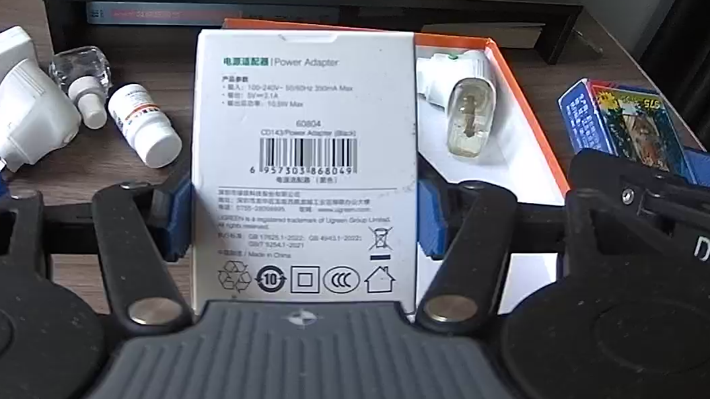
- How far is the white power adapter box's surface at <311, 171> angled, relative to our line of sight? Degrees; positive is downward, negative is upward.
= 2
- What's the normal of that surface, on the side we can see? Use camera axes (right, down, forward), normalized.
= (0.09, 0.09, -0.99)
